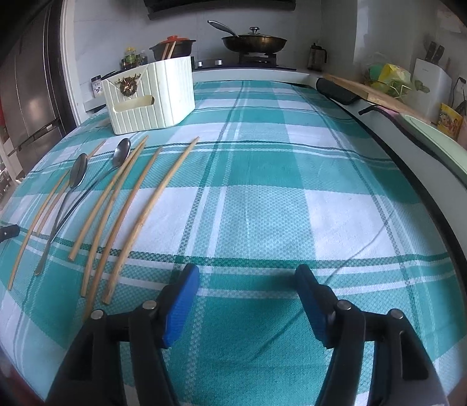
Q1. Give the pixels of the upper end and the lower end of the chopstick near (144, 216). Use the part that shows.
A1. (198, 136) and (103, 302)

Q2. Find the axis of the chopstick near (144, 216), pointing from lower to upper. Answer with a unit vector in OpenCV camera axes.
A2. x=0.18, y=-0.70, z=0.69

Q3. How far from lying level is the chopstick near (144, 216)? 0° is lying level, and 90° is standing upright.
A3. 0 degrees

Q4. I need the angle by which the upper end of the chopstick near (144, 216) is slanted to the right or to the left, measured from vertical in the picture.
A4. 30 degrees to the right

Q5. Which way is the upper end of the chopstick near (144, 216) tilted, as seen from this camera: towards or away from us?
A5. away from us

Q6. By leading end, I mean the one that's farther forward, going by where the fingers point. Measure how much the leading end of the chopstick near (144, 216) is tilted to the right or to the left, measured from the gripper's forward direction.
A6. 9 degrees to the right

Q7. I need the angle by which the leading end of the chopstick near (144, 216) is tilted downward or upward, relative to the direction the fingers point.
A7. 34 degrees upward

